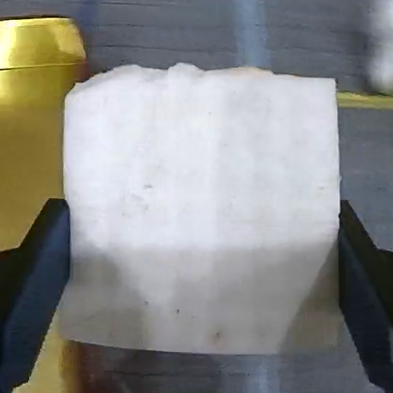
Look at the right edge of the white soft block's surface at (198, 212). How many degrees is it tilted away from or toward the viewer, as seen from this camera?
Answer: 5° toward
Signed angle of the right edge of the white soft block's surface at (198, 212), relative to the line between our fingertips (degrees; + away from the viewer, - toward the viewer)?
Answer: -6
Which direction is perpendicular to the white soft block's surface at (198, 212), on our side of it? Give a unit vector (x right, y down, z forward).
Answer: x=-0.10, y=-0.02, z=-1.00
